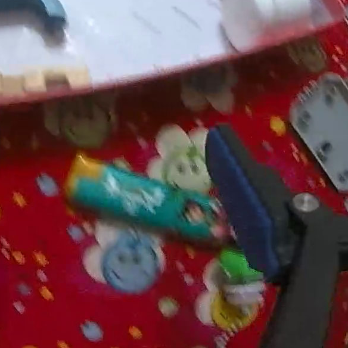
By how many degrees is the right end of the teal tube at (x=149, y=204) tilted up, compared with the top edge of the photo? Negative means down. -18
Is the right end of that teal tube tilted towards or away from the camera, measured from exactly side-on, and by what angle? 10 degrees away
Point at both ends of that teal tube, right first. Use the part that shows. (x=232, y=229) and (x=67, y=174)
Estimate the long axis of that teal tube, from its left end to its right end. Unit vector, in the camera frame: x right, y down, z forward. [0.92, 0.33, 0.19]
